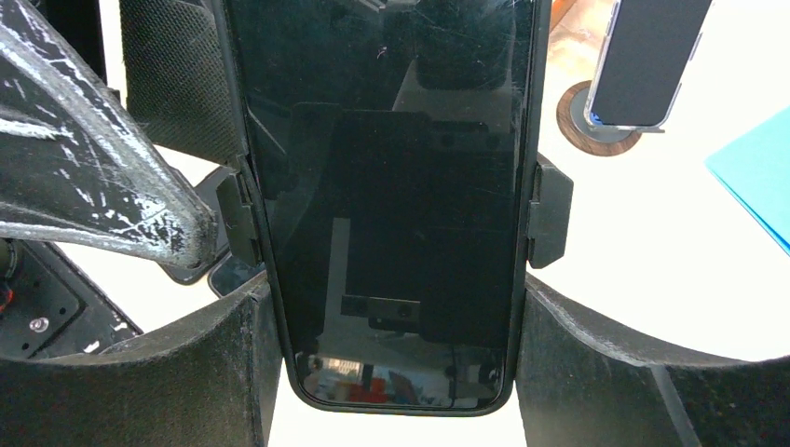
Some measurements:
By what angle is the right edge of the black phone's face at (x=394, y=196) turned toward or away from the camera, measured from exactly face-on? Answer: Toward by 3°.
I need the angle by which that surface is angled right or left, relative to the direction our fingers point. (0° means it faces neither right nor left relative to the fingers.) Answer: Left by 2°.
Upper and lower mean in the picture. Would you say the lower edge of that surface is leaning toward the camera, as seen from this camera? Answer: No.
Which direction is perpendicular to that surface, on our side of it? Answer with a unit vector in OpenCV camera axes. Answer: (-0.05, 0.36, -0.93)
